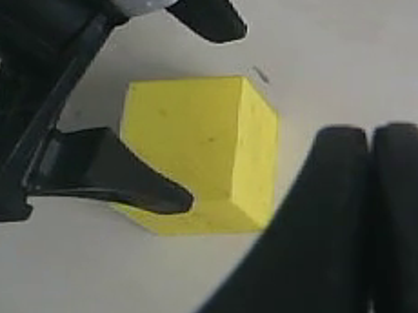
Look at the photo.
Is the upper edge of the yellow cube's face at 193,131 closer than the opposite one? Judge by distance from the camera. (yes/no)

No.

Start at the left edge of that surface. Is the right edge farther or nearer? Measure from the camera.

Nearer.

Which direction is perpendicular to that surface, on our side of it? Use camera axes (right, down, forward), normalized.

x=-0.35, y=-0.31, z=-0.88

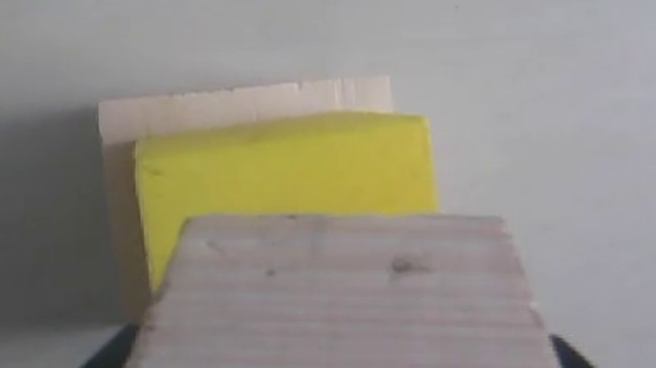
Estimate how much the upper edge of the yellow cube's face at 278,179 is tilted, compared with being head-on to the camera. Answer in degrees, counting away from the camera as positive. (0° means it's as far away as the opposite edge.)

-3

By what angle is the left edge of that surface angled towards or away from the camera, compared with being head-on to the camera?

Towards by 10 degrees.

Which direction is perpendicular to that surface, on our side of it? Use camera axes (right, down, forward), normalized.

x=0.23, y=0.05, z=-0.97

